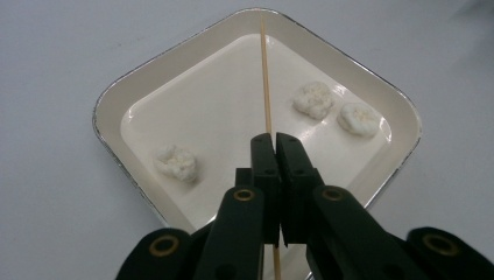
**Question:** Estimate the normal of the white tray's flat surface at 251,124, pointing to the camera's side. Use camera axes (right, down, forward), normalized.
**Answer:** x=0.02, y=-0.48, z=-0.88

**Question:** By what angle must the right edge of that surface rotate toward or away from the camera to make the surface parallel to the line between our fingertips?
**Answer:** Turn it 1 degree toward the camera

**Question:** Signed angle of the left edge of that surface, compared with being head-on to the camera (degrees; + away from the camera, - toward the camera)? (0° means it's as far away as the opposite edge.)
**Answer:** -3

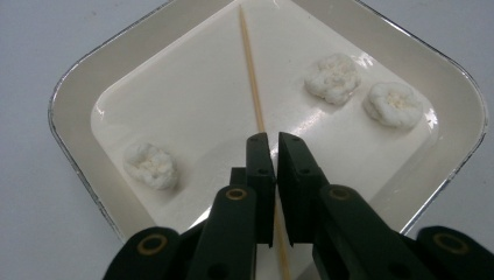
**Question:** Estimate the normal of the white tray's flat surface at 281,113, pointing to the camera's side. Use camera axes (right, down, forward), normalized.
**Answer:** x=-0.05, y=-0.37, z=-0.93

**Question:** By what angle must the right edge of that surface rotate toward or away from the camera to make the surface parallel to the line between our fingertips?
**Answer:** Turn it 3 degrees away from the camera

